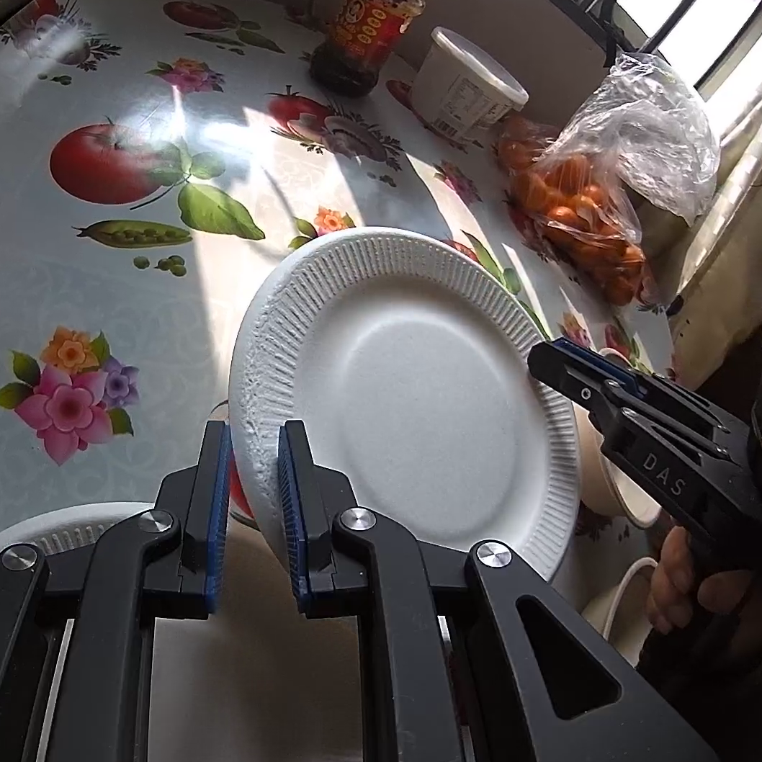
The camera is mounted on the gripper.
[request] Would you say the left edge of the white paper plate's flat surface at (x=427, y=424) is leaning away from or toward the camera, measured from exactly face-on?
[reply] toward
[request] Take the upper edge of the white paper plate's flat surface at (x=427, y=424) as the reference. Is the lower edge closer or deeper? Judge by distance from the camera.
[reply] closer
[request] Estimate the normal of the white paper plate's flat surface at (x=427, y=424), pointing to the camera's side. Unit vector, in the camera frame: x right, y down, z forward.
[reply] [0.53, -0.36, -0.77]
